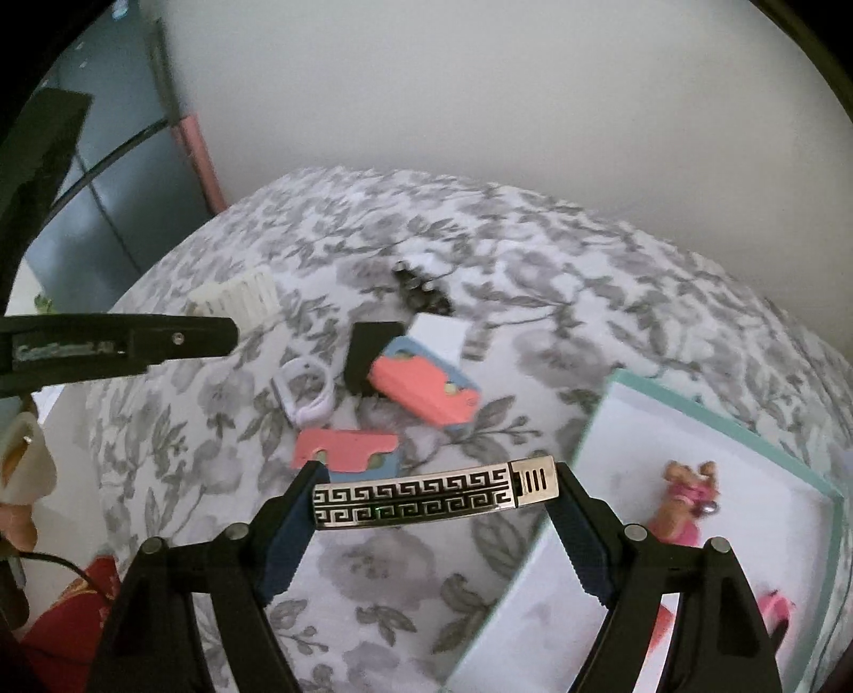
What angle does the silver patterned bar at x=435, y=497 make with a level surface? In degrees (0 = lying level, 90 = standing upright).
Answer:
5°
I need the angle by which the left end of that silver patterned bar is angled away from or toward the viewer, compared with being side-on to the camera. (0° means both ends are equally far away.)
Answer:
2° toward
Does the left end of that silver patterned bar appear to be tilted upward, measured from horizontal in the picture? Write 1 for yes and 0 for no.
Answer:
0
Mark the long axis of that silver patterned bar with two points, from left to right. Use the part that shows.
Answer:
x=313, y=510 and x=556, y=473
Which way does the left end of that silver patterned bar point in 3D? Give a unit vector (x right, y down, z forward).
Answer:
[-0.99, 0.13, -0.07]
